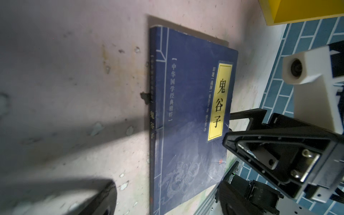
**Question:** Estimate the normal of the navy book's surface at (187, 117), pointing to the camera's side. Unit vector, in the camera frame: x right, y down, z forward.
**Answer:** [0.63, 0.24, -0.74]

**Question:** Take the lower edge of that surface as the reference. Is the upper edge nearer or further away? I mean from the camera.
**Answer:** Nearer

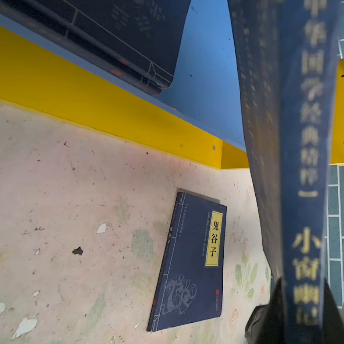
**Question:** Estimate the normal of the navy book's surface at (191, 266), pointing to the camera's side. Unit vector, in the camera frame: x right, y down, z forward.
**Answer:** [0.71, -0.01, -0.71]

